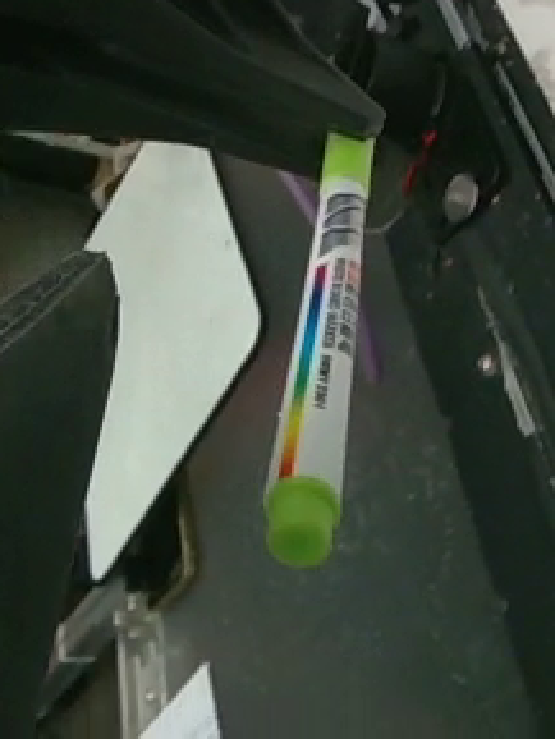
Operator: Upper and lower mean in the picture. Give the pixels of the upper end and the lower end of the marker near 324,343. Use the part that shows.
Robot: 349,137 and 298,566
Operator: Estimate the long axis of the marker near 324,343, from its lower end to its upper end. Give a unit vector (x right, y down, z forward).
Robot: x=0.11, y=-0.62, z=0.78
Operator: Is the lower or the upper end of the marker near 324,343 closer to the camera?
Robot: the lower end
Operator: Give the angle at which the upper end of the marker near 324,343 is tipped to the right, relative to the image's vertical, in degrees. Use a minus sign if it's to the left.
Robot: 7
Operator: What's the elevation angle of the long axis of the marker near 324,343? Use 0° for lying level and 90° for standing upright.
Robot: 23 degrees
